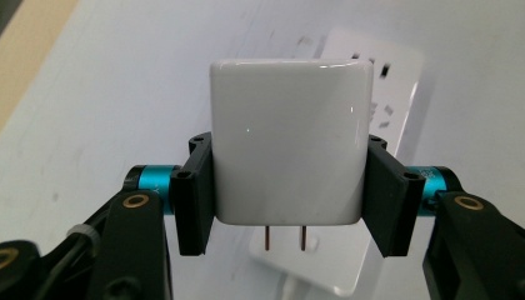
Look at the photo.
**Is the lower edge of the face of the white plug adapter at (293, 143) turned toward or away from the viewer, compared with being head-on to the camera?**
Away from the viewer.

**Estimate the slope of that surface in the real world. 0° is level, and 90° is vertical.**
25 degrees.

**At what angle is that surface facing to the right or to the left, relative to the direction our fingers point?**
To the left by 1 degree.

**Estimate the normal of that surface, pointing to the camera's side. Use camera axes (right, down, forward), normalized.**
[-0.02, 0.21, -0.98]

